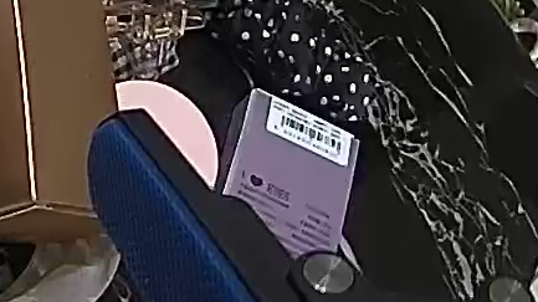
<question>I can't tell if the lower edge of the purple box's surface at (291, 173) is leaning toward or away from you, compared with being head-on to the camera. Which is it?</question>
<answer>toward</answer>
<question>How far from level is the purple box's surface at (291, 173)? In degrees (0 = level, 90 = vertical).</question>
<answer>1 degree</answer>
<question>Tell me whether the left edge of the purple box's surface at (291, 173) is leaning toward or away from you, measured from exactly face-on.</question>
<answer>toward</answer>
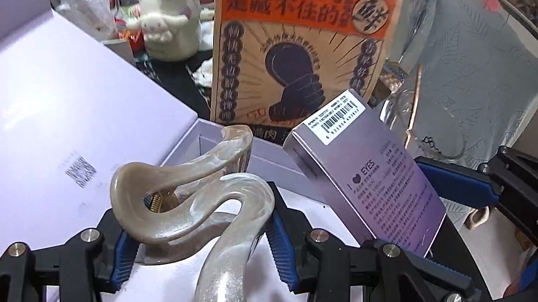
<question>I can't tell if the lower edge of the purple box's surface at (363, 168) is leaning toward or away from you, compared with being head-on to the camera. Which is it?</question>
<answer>toward</answer>
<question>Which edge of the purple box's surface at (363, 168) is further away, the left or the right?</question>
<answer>right</answer>
